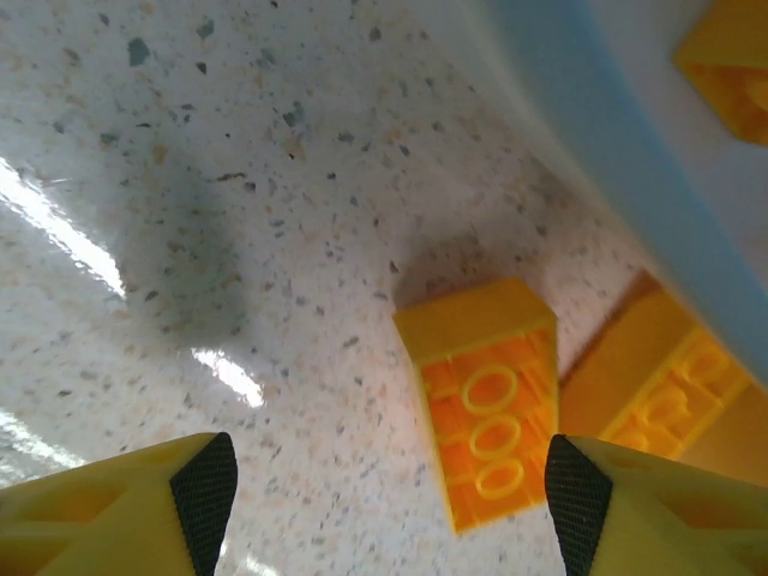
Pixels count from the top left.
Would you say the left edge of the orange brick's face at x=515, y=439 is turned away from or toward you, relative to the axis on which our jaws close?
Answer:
toward
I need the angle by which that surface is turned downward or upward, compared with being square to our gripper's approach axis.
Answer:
1 deg down
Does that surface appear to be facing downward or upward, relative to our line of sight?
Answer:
down
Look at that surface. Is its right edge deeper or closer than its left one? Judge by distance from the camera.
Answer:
deeper
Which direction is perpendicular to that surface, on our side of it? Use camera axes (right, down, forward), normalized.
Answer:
[0.21, 0.46, -0.86]
